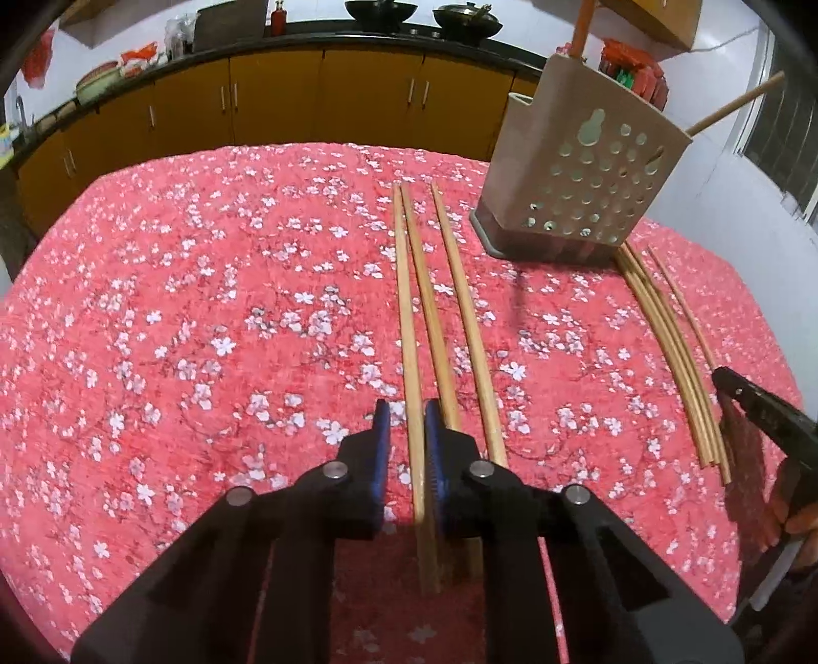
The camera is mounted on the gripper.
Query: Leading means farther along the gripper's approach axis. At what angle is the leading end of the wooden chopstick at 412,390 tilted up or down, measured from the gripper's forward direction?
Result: up by 39 degrees
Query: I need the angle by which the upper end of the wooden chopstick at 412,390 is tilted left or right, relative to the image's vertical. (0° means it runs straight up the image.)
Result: left by 5 degrees
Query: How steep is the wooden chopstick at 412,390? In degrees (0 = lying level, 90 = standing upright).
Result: 0 degrees
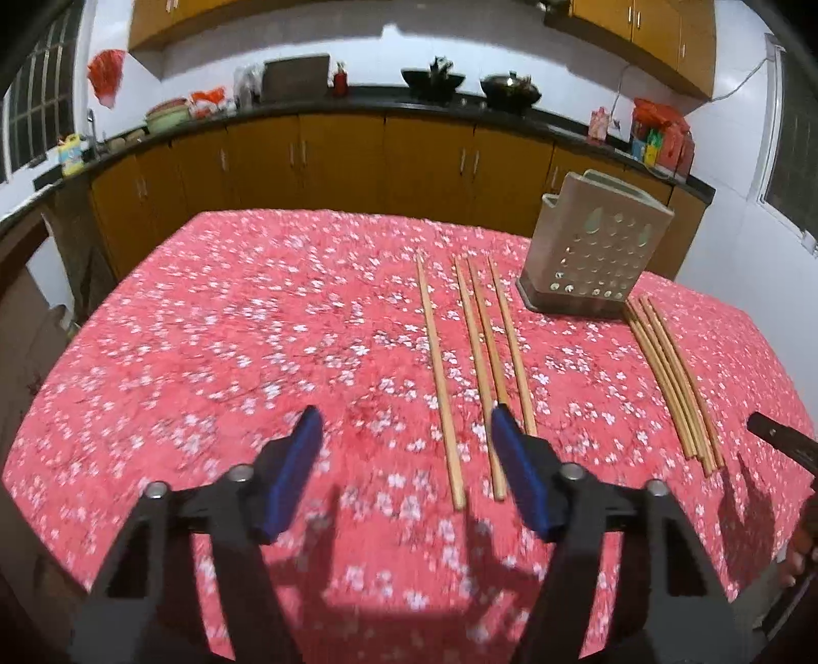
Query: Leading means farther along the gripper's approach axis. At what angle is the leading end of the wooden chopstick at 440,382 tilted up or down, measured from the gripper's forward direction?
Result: up by 28 degrees
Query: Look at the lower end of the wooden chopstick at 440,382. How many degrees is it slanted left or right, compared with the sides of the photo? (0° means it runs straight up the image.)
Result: right by 10 degrees
